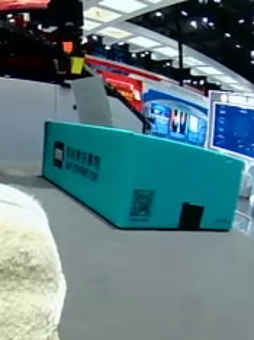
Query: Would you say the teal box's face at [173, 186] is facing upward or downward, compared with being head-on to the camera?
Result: Downward
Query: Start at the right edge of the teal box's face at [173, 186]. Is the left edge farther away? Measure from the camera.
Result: Nope
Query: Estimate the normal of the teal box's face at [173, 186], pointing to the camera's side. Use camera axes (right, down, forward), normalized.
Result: [0.55, 0.19, -0.81]
